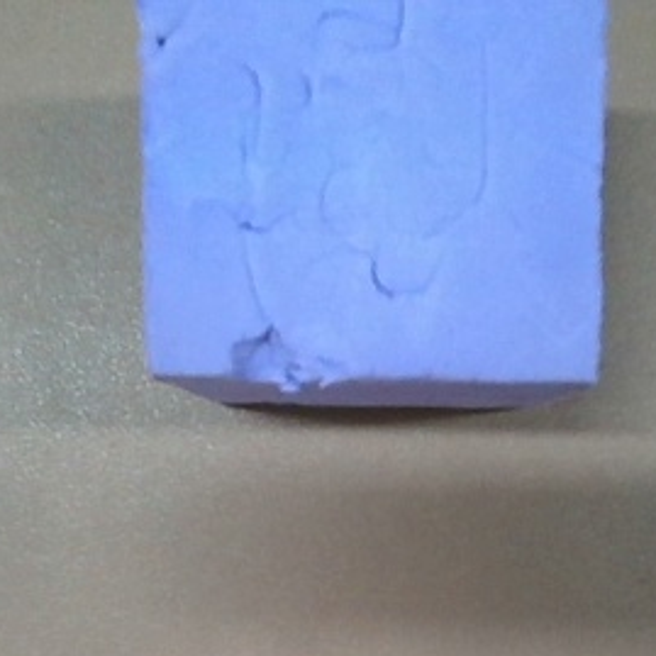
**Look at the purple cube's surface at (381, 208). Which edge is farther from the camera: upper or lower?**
upper

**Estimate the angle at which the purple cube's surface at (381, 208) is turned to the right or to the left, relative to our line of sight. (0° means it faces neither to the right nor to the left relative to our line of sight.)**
right by 3 degrees

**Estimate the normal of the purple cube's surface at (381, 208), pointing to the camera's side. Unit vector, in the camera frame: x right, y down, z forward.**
(-0.01, -0.12, -0.99)

